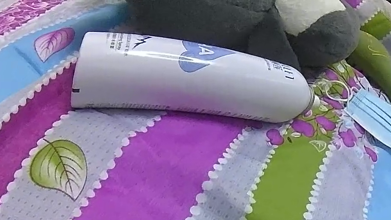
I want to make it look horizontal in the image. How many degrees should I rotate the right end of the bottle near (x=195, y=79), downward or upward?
Turn it upward by 9°.
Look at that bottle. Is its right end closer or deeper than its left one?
Deeper.
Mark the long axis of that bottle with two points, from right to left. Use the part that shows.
(x=315, y=106) and (x=74, y=69)
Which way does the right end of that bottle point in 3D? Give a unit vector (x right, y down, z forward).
[0.93, 0.15, 0.35]
